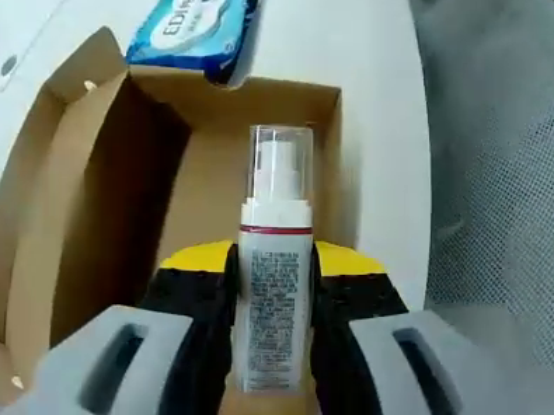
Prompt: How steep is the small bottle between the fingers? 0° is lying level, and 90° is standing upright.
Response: 8 deg

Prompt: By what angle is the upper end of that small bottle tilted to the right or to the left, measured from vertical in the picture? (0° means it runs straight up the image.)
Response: 4 deg right

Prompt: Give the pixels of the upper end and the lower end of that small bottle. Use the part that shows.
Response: x=282, y=126 and x=265, y=393

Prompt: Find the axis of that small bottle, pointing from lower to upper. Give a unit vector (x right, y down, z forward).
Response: (0.06, -1.00, 0.06)

